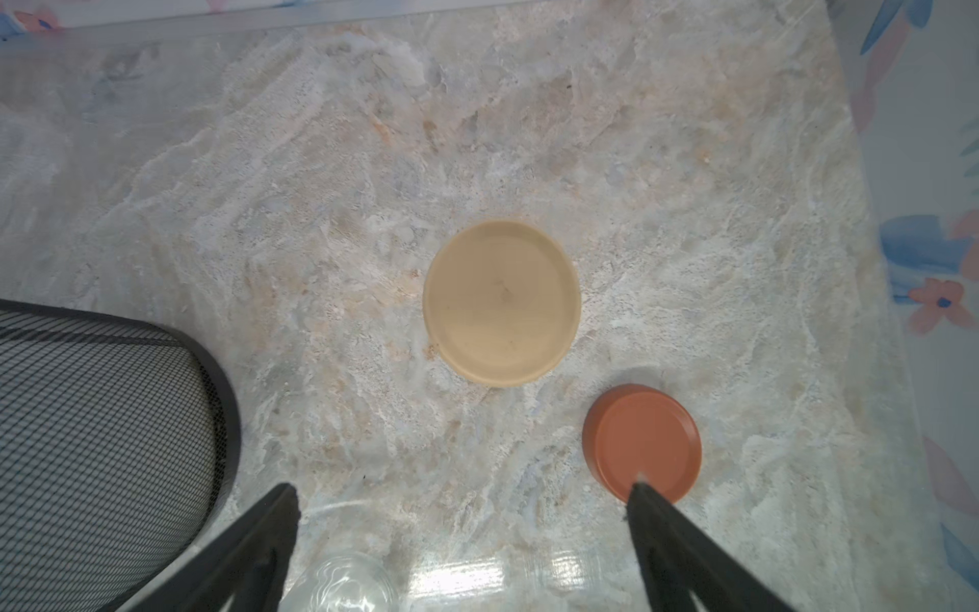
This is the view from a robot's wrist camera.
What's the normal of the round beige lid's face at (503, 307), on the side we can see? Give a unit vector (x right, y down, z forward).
[0.07, -0.07, -1.00]
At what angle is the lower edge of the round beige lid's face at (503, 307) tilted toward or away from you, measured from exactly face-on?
Toward me by 4°
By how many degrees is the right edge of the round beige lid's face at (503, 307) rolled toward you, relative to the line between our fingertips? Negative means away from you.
-1
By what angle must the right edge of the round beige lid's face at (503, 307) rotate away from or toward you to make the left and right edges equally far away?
Turn it toward me by 6°
